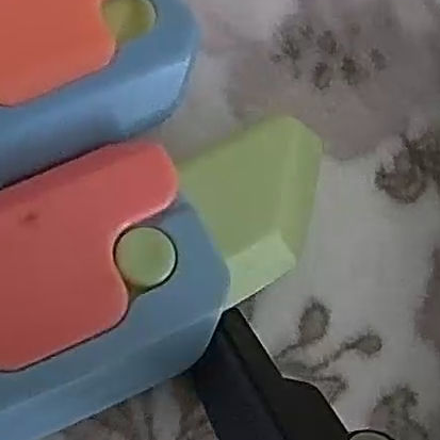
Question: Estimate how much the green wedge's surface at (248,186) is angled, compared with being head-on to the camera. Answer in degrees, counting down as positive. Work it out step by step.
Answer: Normal (right, down, forward): x=0.20, y=-0.29, z=-0.94
Result: -21

